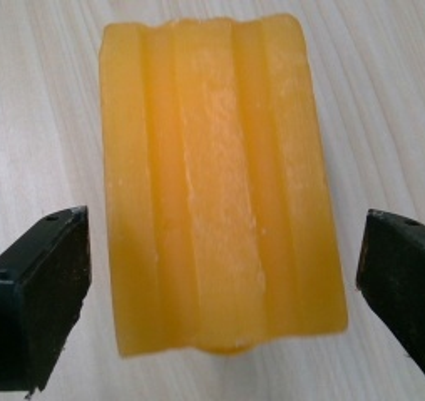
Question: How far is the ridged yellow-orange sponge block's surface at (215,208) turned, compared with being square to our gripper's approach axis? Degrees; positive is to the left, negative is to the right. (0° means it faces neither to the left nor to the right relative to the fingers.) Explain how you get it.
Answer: Normal (right, down, forward): [0.07, -0.14, -0.99]
Fingers: [-0.07, -0.31, 0.95]
Result: 0

